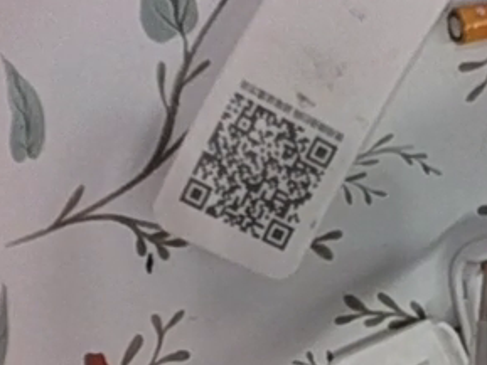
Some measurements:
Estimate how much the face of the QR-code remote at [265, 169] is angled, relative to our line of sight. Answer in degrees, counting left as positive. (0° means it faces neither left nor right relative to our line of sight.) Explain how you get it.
Normal (right, down, forward): x=0.01, y=0.05, z=-1.00
Result: -3
